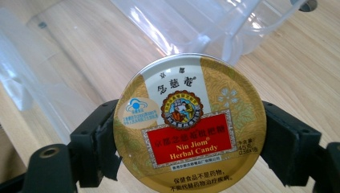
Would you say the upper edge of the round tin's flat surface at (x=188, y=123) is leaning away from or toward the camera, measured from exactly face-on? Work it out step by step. Normal (right, down, forward): [-0.02, 0.23, -0.97]
Result: Toward.
